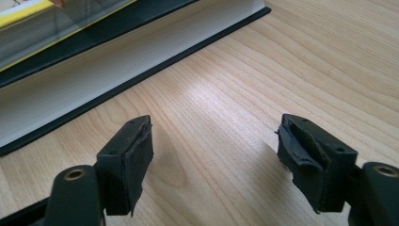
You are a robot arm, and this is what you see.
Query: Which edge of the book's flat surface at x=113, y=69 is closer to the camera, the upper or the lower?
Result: The upper edge.
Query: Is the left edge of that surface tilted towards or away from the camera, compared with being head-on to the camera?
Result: Towards the camera.
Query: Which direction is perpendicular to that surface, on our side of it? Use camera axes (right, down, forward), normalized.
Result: [0.59, 0.61, -0.53]
